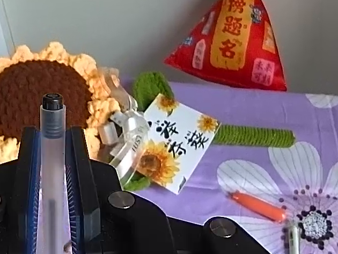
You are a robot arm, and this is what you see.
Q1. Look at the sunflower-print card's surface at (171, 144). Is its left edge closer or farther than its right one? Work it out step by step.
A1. Normal (right, down, forward): [0.12, -0.57, -0.81]
Result: closer

